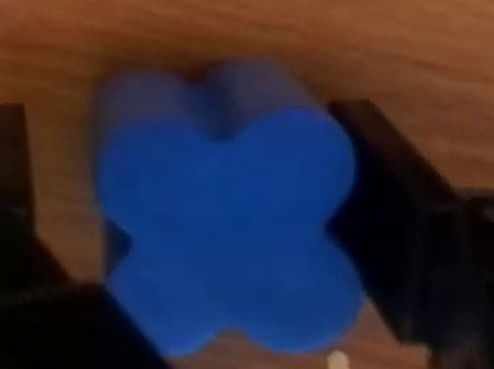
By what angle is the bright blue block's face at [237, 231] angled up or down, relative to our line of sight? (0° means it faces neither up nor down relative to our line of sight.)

down by 18°

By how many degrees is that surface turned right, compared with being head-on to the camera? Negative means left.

5

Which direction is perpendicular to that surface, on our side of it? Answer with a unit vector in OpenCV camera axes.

[0.09, 0.26, -0.96]

